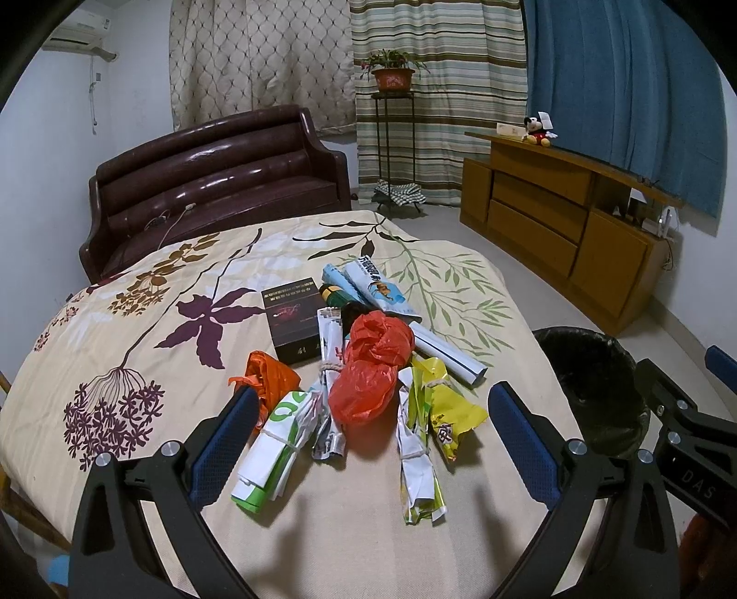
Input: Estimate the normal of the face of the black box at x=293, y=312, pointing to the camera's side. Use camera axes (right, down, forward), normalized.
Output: (-0.04, -0.81, -0.59)
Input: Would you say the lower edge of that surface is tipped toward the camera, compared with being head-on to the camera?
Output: yes
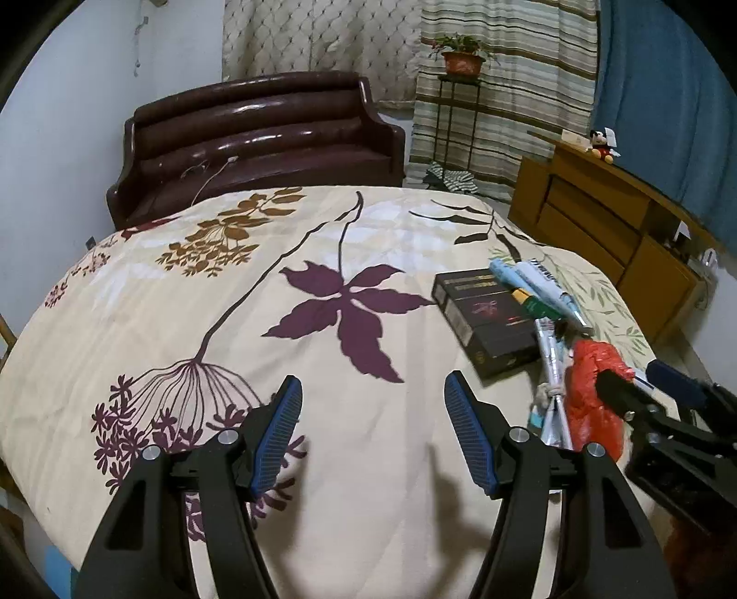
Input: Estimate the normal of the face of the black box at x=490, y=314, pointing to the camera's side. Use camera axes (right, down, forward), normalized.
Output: (0.03, -0.75, -0.66)
